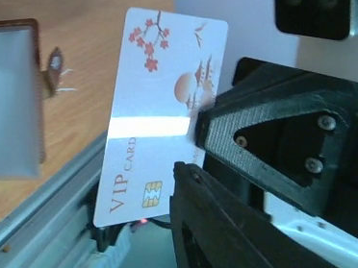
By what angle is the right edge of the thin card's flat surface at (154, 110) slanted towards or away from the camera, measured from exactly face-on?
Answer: Away from the camera by 39 degrees.
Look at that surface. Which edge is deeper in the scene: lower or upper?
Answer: The lower edge.
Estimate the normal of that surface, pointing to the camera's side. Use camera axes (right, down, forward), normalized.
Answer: (0.64, 0.34, -0.69)
